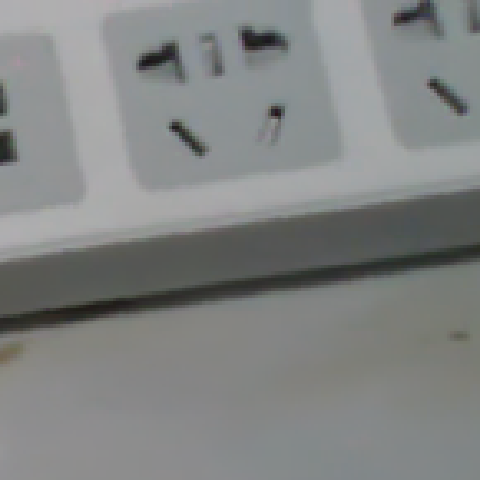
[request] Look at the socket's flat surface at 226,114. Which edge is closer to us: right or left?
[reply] Left.
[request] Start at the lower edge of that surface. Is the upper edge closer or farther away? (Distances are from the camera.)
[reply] Farther away.
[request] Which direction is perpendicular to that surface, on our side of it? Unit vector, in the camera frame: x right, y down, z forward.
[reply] [0.30, -0.36, -0.88]
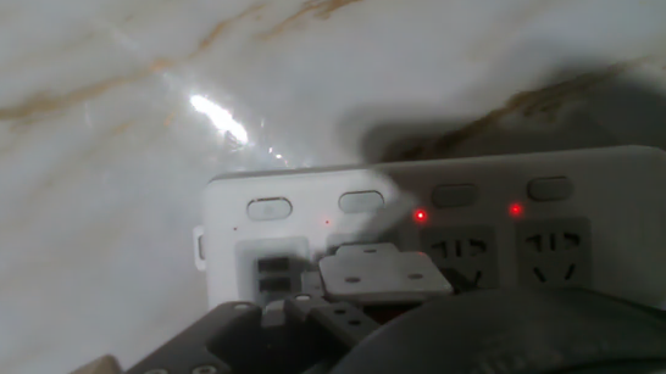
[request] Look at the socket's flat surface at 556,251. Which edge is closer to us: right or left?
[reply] Left.
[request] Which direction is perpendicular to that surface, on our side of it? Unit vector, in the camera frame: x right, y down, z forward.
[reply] [0.11, 0.07, -0.99]
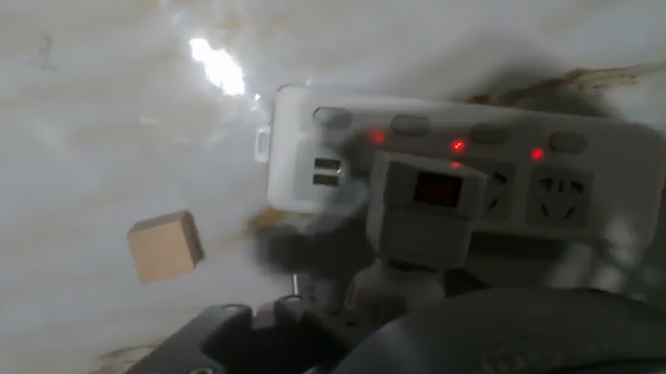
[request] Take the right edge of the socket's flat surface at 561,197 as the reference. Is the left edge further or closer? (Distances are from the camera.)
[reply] Closer.
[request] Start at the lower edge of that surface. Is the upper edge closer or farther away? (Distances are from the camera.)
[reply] Closer.
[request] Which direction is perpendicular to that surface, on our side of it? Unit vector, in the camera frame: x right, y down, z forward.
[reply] [0.14, 0.17, -0.98]
